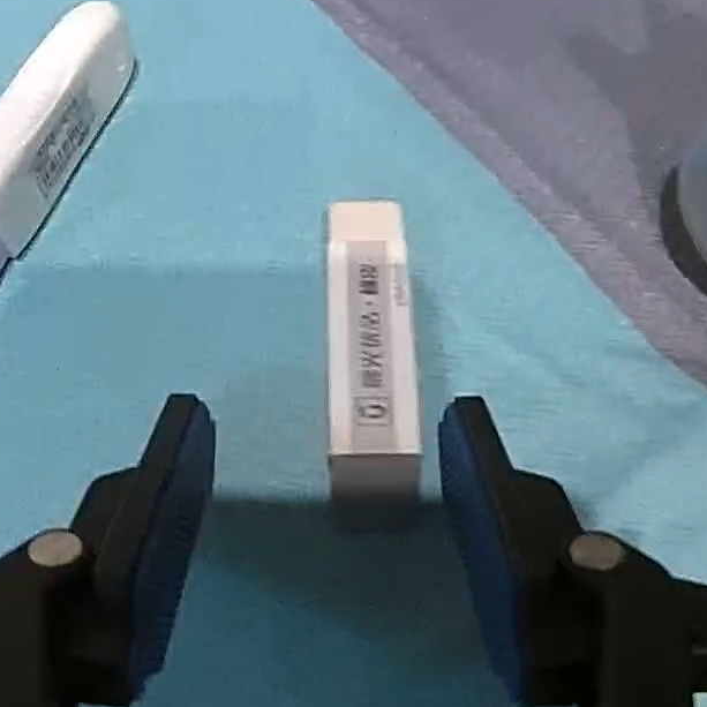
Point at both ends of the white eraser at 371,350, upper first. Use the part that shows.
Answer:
359,199 and 382,500
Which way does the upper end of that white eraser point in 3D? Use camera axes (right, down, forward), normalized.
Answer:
(-0.06, -0.90, 0.43)
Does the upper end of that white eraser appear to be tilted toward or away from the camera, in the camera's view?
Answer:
Away from the camera
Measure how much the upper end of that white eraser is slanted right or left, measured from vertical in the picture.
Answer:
4° left
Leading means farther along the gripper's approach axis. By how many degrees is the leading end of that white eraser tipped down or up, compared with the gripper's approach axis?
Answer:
40° up
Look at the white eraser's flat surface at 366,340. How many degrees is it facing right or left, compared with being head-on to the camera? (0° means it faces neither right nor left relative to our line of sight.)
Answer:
0°
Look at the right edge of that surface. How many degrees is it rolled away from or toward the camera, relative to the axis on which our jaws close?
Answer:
3° toward the camera
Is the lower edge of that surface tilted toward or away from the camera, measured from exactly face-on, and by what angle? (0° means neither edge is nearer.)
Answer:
27° toward the camera
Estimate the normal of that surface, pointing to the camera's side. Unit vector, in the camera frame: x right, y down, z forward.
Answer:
(-0.01, -0.43, -0.90)
